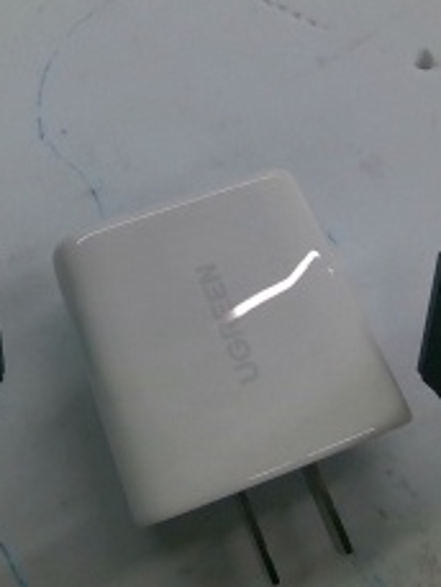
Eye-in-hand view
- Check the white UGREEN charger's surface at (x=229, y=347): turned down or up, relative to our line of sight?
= up
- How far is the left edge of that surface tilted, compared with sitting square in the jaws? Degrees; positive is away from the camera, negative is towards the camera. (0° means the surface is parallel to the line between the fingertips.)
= -1
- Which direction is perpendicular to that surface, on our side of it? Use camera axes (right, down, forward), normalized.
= [0.11, -0.29, -0.95]
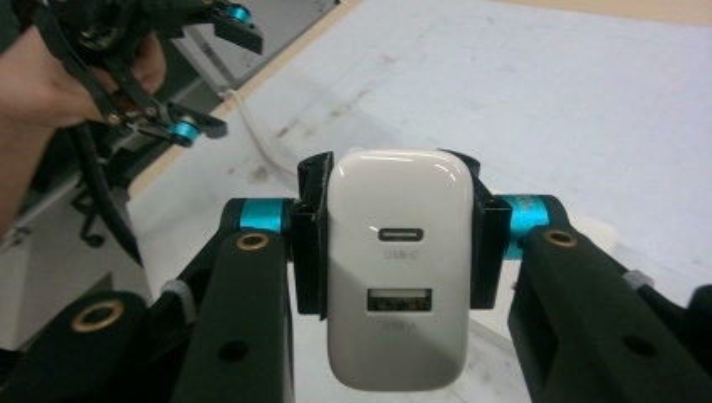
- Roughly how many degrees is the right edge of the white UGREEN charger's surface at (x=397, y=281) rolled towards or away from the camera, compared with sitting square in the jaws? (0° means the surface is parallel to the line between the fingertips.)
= towards the camera by 4°
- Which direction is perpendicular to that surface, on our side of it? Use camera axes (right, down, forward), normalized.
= [-0.05, 0.08, -1.00]
